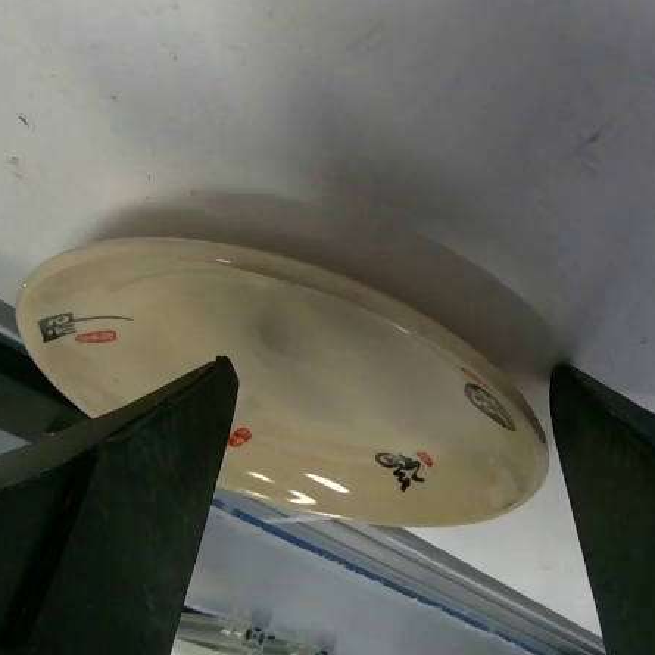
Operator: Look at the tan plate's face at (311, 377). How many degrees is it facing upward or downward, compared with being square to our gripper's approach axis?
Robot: 2° down
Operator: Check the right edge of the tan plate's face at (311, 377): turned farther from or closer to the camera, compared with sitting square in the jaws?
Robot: closer
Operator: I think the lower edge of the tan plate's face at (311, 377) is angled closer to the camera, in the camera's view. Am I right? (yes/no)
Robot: no
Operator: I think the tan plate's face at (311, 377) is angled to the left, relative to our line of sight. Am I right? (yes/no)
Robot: yes
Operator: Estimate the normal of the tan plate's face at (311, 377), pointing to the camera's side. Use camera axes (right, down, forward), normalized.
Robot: [-0.29, 0.80, -0.53]
